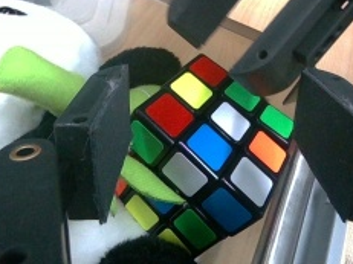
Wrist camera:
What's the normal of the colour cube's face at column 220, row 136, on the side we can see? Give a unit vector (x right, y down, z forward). x=0.08, y=-0.43, z=-0.90
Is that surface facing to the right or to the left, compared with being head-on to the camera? to the right
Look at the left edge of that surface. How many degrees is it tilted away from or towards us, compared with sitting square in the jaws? towards us by 6°
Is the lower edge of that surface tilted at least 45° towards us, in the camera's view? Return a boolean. false
